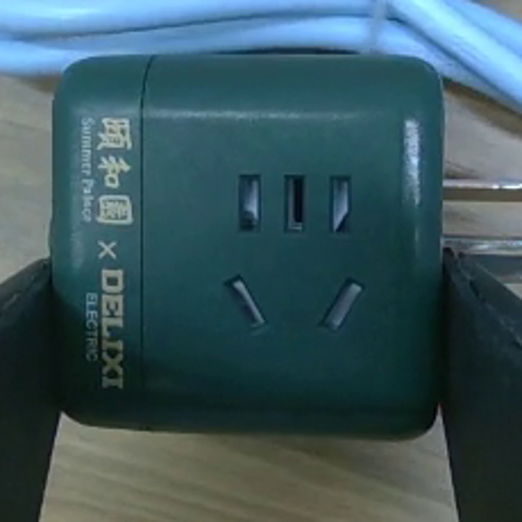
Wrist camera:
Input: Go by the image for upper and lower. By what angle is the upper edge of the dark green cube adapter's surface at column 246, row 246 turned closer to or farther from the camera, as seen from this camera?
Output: Closer by 6 degrees
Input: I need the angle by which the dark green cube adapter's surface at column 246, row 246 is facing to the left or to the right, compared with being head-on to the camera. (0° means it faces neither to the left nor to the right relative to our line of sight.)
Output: Left by 7 degrees
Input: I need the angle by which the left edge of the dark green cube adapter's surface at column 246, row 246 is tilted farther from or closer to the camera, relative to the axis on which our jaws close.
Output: Farther by 4 degrees
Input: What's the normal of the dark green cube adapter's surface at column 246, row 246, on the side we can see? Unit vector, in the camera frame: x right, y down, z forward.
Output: (-0.10, 0.11, -0.99)
